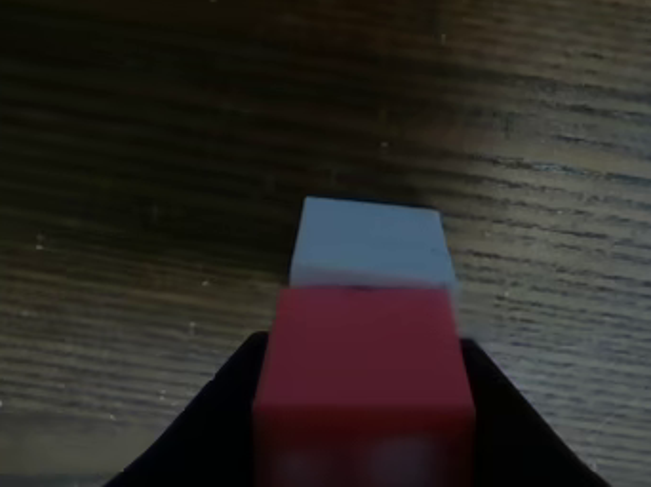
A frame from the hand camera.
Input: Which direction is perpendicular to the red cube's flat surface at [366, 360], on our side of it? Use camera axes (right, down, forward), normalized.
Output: [0.03, -0.86, -0.50]
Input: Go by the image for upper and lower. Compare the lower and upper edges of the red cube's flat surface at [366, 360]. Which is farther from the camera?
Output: the upper edge
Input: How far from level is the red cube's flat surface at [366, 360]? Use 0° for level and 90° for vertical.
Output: 87 degrees
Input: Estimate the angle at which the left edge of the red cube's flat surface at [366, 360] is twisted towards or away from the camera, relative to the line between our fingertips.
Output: towards the camera by 3 degrees
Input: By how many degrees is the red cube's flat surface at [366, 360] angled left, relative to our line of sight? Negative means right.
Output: -5
